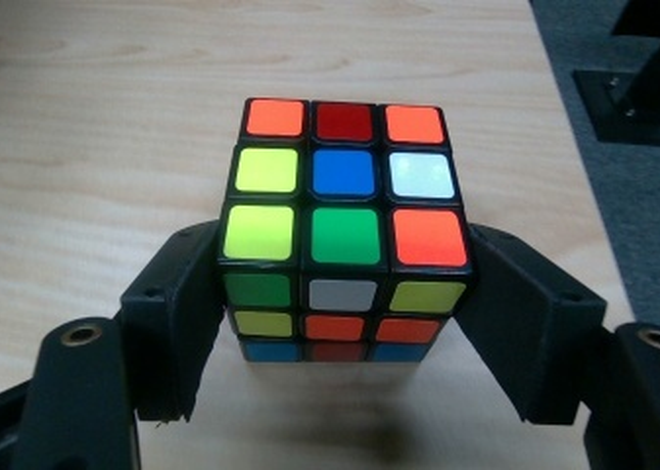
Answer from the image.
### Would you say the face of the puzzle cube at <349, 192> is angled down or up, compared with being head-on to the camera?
up

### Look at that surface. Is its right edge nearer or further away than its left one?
further away

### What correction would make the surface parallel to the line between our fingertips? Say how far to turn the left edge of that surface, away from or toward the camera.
turn it 1 degree away from the camera

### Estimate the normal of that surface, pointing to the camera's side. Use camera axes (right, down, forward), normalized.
x=0.09, y=-0.52, z=-0.85

